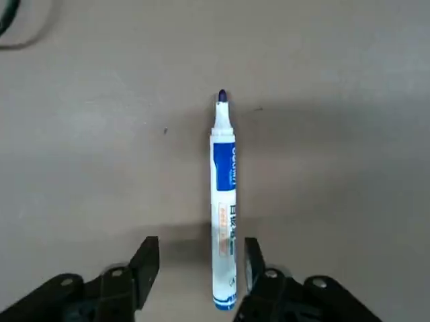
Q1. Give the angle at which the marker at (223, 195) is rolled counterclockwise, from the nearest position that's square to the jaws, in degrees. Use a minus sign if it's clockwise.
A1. 1

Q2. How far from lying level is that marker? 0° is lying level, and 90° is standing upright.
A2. 2 deg

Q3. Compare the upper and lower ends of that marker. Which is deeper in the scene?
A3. the lower end

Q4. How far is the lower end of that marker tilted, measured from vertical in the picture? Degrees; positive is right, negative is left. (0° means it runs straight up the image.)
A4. 1

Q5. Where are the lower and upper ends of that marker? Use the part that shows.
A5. (225, 310) and (221, 90)

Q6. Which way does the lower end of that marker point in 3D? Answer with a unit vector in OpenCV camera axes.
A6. x=0.02, y=1.00, z=0.09

